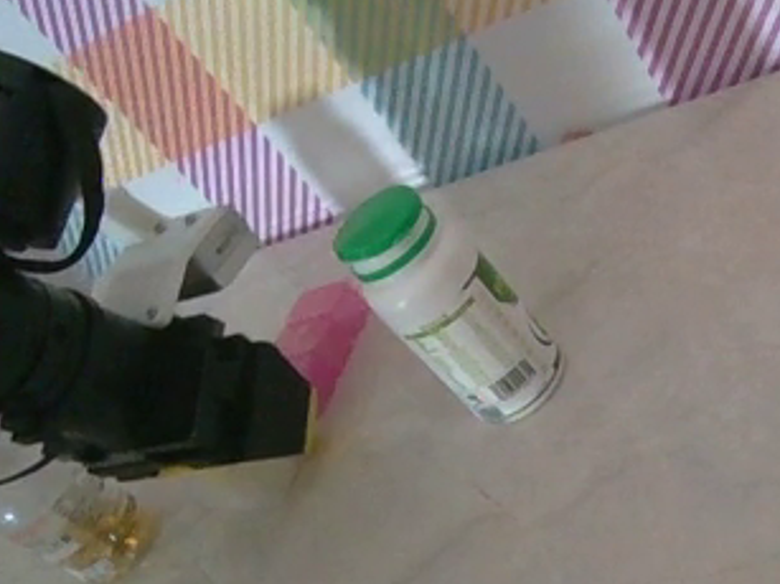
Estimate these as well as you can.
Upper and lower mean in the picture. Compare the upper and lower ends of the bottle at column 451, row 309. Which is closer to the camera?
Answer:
the upper end
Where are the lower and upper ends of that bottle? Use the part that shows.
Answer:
column 539, row 406 and column 358, row 207
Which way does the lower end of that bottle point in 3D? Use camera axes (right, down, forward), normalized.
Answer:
x=0.63, y=0.68, z=0.37
